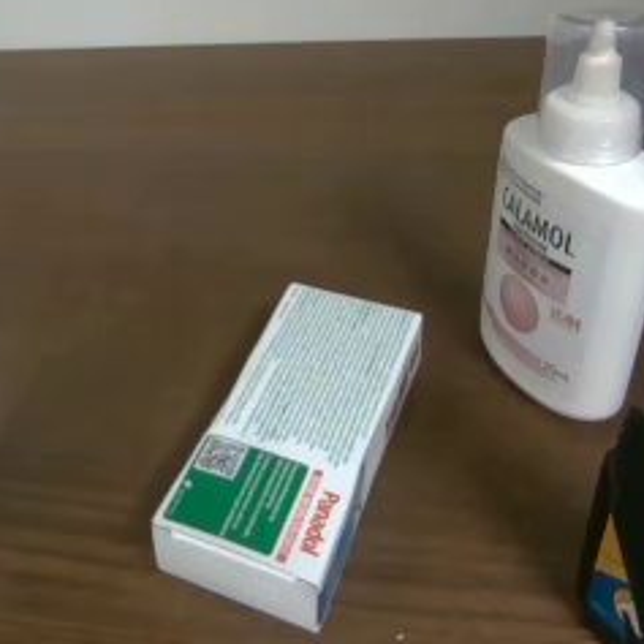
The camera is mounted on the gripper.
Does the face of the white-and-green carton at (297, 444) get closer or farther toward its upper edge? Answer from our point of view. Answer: Farther
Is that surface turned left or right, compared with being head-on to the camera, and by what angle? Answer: Right by 1 deg
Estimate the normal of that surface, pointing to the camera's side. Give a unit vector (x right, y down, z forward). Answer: [0.02, -0.75, -0.66]
